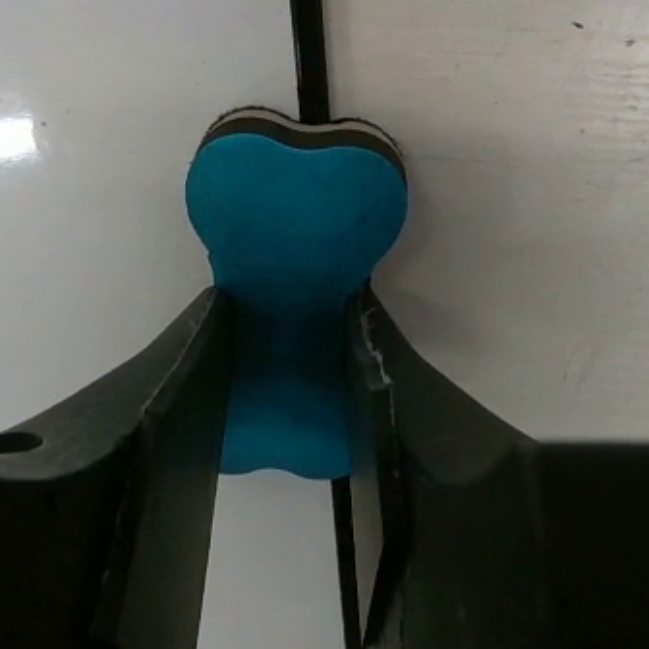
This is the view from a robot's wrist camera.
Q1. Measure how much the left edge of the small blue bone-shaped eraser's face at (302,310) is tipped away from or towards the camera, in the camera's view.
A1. Away from the camera by 5°.

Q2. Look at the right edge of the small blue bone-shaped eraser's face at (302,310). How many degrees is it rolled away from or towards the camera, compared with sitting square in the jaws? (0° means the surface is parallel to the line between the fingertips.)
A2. Towards the camera by 3°.

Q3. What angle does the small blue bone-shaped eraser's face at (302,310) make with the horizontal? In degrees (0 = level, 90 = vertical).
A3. 12°.

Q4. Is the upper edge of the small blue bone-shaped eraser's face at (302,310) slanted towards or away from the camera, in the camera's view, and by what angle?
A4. Towards the camera by 31°.

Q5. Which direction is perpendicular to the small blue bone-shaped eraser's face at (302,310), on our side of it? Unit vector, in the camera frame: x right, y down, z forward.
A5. (-0.05, 0.53, -0.84)

